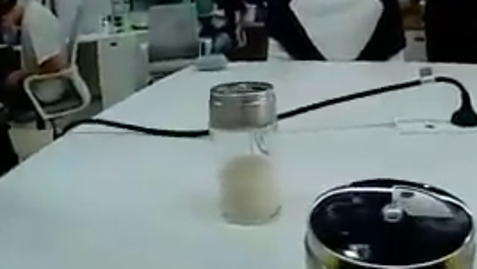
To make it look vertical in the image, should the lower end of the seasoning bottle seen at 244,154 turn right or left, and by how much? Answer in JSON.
{"turn": "left", "degrees": 5}
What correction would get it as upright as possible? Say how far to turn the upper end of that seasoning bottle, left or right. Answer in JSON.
{"turn": "left", "degrees": 1}
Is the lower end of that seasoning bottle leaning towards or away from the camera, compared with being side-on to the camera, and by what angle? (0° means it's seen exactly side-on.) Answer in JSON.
{"direction": "away", "degrees": 21}
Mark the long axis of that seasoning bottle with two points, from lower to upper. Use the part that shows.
252,224 and 240,83
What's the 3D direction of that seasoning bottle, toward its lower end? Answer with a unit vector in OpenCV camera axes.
(0.07, 0.95, 0.30)
